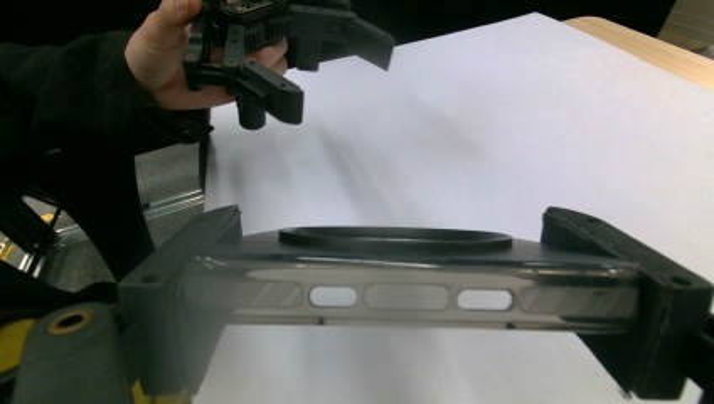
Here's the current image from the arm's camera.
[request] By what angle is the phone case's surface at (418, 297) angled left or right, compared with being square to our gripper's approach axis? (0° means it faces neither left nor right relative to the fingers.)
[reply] left by 2°
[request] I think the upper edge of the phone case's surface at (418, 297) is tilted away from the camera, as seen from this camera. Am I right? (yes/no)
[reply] no
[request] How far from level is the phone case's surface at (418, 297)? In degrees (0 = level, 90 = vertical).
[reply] 57°
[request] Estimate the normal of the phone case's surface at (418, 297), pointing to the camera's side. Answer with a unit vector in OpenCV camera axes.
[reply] (-0.02, 0.19, -0.98)
